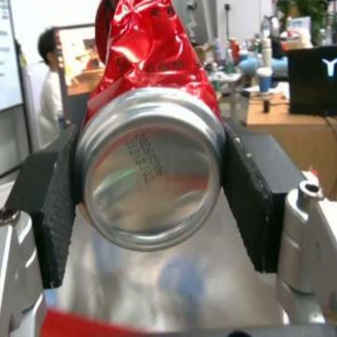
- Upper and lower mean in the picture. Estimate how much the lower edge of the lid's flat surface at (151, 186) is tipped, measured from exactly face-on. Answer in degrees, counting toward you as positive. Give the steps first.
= Normal (right, down, forward): [0.17, 0.52, -0.84]
Result: -34
